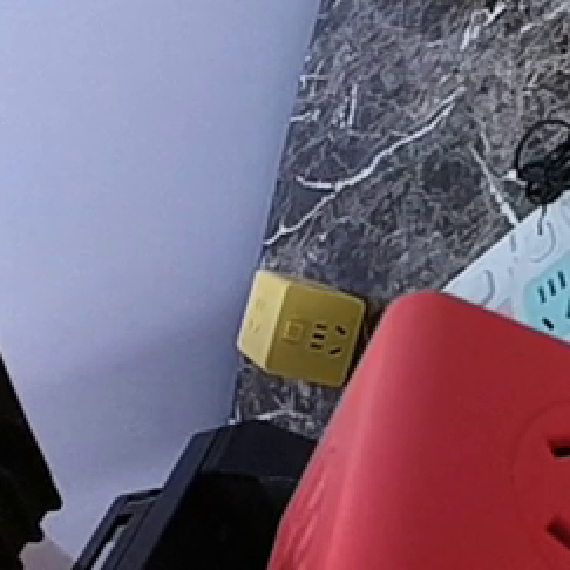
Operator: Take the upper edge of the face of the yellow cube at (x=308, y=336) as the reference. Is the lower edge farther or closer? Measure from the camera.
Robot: farther
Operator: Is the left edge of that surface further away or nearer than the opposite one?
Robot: nearer
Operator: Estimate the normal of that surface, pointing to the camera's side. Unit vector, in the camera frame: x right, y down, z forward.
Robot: x=0.30, y=0.16, z=-0.94
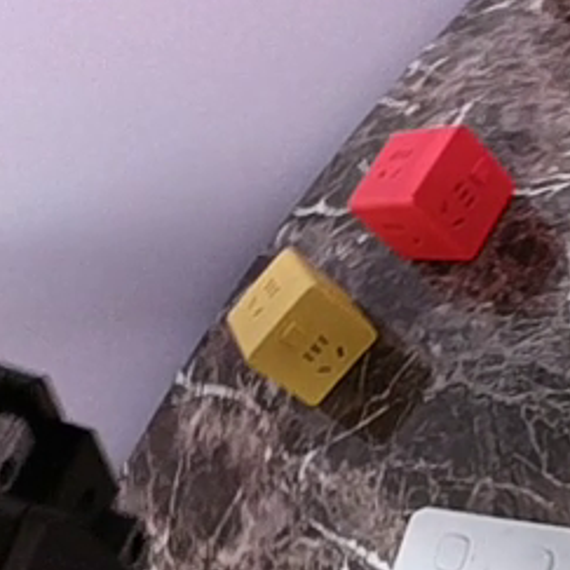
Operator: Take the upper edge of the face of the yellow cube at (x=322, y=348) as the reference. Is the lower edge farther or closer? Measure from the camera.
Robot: farther
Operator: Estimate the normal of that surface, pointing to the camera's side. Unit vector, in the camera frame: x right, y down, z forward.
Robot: x=0.23, y=0.35, z=-0.91
